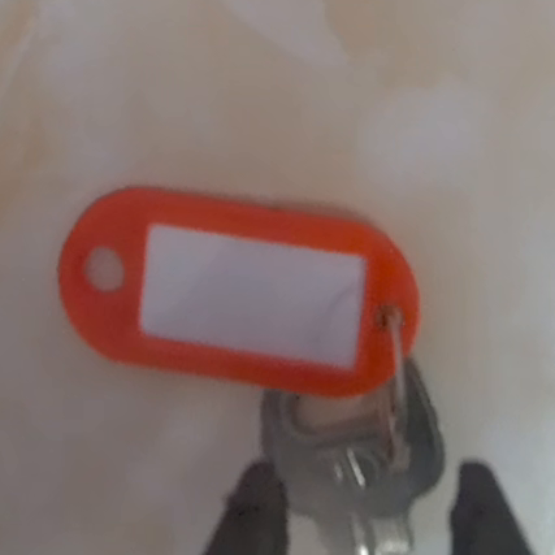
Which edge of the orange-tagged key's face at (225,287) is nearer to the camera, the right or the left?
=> Right
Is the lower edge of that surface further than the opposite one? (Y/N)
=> Y
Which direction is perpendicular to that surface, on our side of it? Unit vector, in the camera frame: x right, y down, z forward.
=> (-0.12, 0.31, -0.94)
